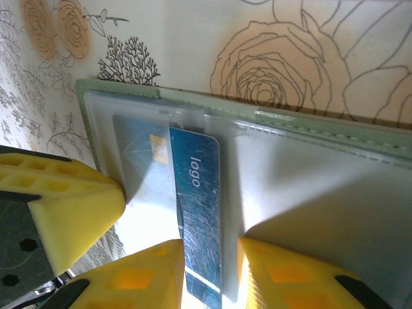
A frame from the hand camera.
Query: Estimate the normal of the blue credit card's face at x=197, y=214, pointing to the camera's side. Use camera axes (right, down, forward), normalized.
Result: x=-0.57, y=0.38, z=-0.73
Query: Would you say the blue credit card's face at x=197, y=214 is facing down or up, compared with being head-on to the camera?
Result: Down.
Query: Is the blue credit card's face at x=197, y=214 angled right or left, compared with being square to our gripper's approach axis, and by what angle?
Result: 35 degrees left.
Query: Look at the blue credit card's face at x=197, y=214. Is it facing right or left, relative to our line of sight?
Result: Left.
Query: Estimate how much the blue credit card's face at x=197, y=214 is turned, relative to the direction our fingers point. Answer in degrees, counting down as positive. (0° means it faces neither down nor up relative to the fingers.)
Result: 1
